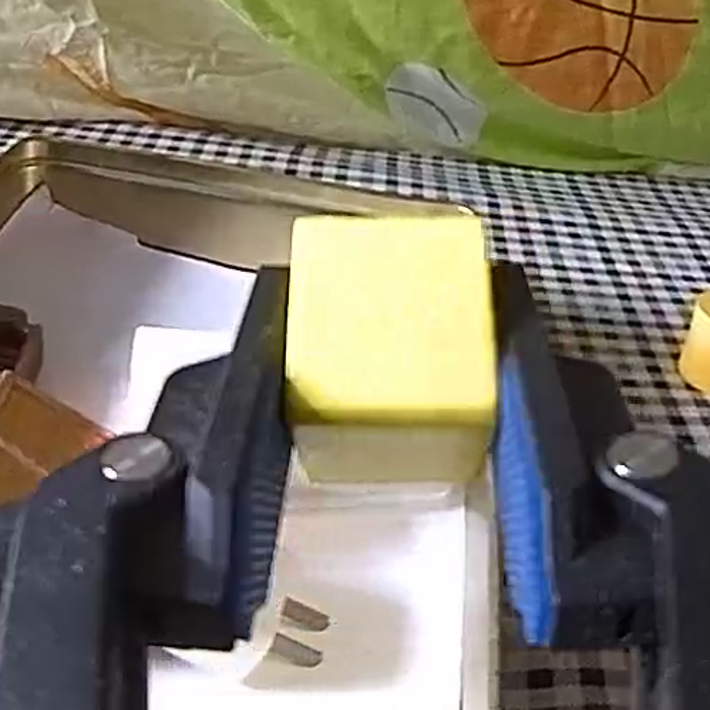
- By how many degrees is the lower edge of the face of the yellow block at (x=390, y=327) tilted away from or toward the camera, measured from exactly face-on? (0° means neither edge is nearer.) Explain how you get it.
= Normal (right, down, forward): (-0.05, -0.36, -0.93)
Result: Toward the camera by 23 deg
